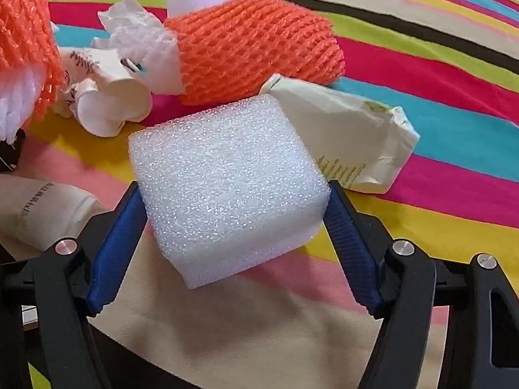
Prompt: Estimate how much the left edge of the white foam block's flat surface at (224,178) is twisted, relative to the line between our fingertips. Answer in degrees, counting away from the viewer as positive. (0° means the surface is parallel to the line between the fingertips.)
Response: 2

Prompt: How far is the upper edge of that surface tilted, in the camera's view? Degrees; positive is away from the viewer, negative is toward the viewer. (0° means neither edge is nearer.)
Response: 31

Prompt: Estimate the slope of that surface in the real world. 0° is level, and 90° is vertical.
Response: 3 degrees

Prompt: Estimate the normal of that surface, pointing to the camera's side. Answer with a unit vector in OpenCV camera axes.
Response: (0.03, -0.47, -0.88)

